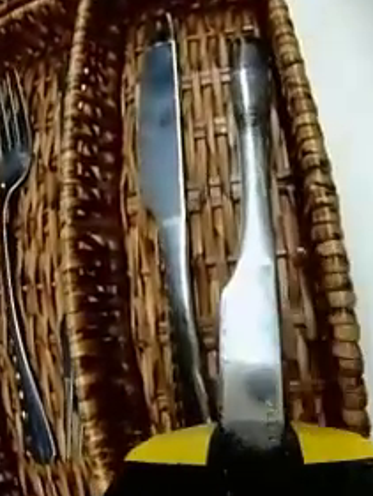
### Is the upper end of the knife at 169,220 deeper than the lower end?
Yes.

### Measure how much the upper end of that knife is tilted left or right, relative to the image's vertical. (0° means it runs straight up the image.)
Left by 7°.

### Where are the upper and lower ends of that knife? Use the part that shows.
153,19 and 199,421

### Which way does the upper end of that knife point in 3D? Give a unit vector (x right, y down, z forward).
[-0.13, -0.97, 0.18]

